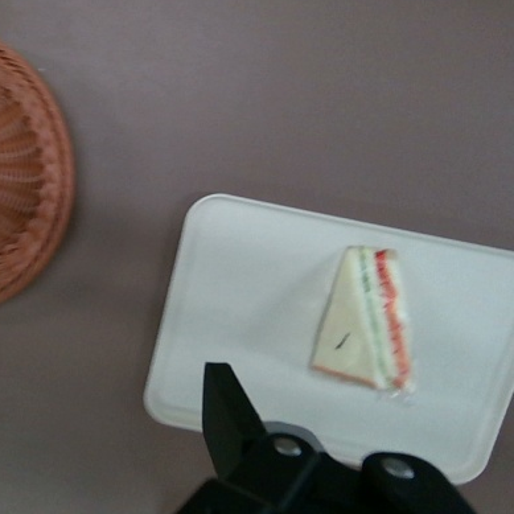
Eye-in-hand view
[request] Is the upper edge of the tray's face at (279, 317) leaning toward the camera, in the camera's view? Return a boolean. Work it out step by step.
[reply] Normal (right, down, forward): (0.23, 0.26, -0.94)
Result: True
